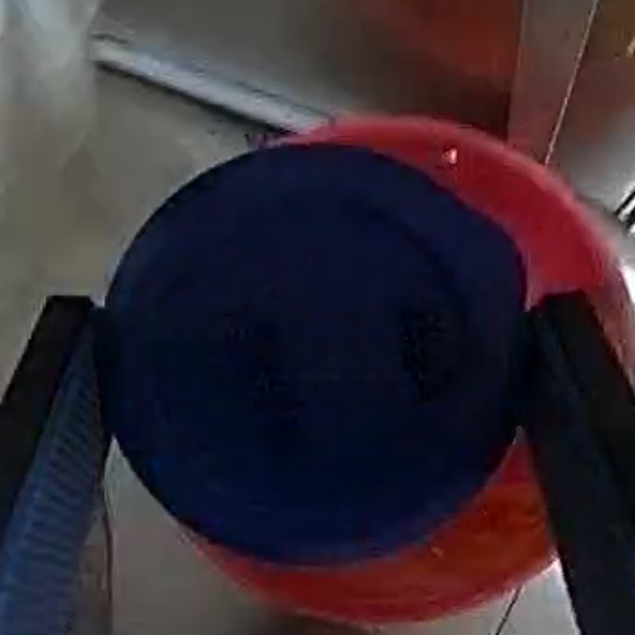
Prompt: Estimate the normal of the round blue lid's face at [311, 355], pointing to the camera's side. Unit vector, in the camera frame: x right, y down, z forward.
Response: (-0.15, -0.13, -0.98)

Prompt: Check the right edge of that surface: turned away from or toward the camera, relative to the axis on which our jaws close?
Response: toward

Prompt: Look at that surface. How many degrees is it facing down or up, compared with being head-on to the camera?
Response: 6° up

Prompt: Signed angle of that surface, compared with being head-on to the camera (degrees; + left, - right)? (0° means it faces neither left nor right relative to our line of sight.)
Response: 9

